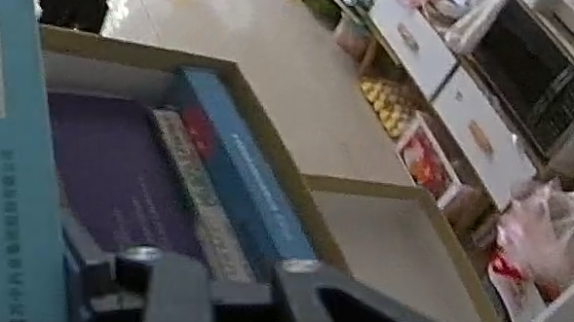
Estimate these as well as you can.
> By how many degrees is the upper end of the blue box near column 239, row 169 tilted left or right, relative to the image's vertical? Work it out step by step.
Ends: upper column 185, row 66; lower column 290, row 273
Result: 27° left
